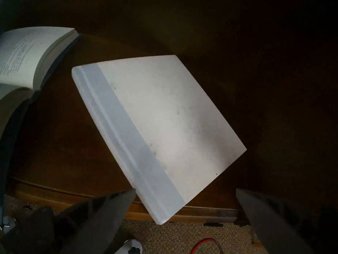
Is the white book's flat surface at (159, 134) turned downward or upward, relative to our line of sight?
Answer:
up
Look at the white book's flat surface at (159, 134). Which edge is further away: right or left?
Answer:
right
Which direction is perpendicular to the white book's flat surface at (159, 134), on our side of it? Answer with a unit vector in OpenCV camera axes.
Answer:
(0.35, -0.50, -0.79)
